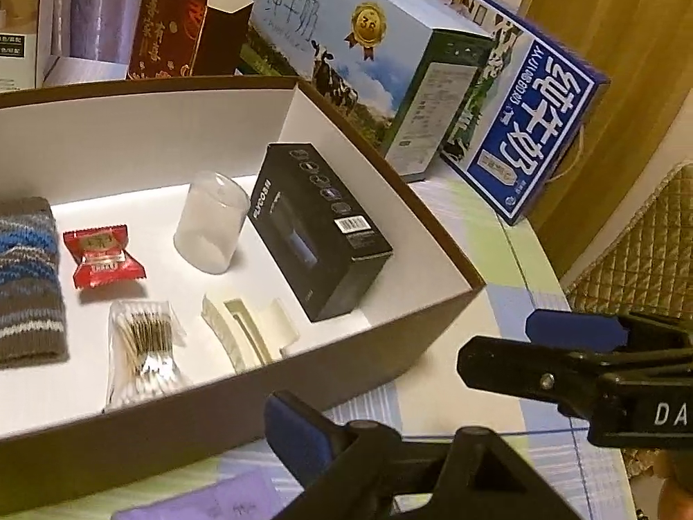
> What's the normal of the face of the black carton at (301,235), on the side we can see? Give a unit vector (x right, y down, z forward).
x=-0.74, y=0.15, z=-0.66
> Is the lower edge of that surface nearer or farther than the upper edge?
farther
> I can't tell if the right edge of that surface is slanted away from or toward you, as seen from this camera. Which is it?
toward
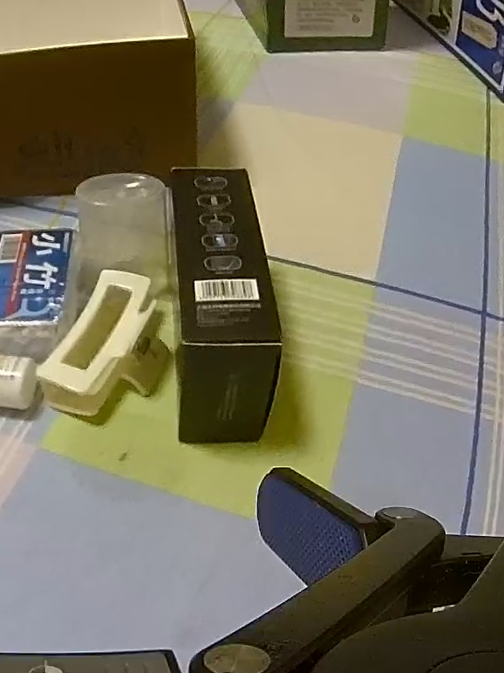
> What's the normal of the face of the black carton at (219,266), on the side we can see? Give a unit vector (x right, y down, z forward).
x=0.08, y=-0.65, z=-0.76
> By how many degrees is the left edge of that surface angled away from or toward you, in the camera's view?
2° toward
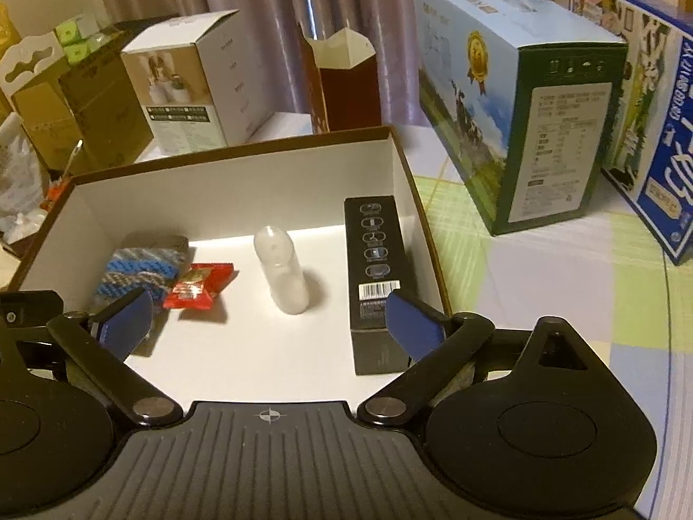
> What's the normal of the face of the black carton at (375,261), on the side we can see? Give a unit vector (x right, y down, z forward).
x=-0.11, y=-0.62, z=-0.77
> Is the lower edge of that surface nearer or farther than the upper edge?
nearer
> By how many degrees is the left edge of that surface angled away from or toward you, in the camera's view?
5° away
